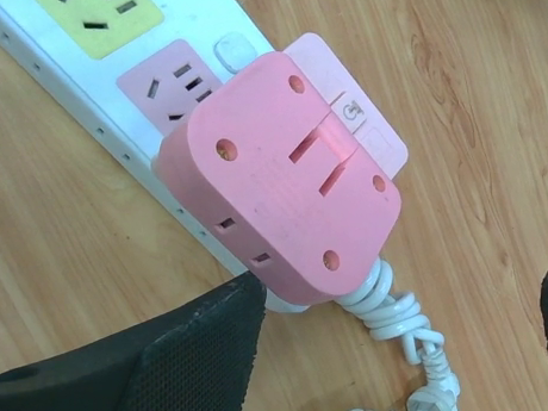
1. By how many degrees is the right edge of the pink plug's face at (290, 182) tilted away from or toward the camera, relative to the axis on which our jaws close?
away from the camera by 48 deg
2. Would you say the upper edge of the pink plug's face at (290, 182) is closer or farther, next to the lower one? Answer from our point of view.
farther
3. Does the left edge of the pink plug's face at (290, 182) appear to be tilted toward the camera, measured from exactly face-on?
yes
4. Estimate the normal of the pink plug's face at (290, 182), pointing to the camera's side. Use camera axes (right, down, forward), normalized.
(0.53, -0.24, -0.81)
